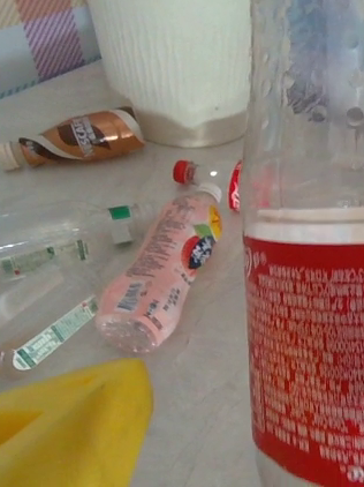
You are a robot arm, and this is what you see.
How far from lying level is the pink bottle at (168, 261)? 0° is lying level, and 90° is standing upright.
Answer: 1°
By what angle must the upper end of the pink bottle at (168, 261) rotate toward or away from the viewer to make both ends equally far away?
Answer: turn it toward the viewer by 34°
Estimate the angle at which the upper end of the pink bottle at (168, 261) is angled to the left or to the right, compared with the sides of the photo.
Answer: to the right by 31°
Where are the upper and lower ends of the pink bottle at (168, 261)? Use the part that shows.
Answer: (214, 185) and (116, 346)
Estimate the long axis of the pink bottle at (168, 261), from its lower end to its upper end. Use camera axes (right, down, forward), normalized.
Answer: [0.40, -0.71, 0.57]
